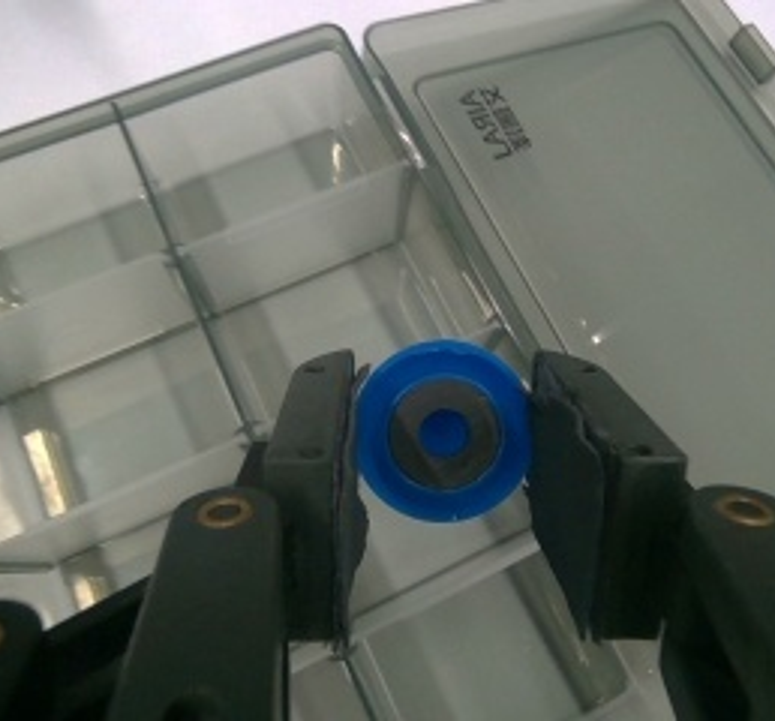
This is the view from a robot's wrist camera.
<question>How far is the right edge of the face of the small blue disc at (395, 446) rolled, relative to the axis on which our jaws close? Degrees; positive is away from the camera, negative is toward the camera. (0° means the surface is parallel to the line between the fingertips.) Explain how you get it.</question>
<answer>Normal (right, down, forward): [-0.05, 0.11, -0.99]
Line between the fingertips: [1.00, 0.01, 0.01]
Result: -3</answer>
